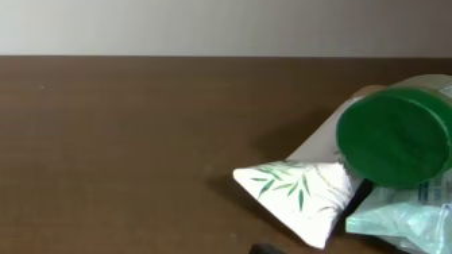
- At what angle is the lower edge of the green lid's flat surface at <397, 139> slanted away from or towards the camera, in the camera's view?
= Away by 14 degrees.
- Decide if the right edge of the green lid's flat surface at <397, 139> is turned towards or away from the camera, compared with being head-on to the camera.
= Towards.
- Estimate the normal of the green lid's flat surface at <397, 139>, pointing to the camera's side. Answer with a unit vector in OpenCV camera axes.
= x=-0.66, y=0.20, z=-0.72
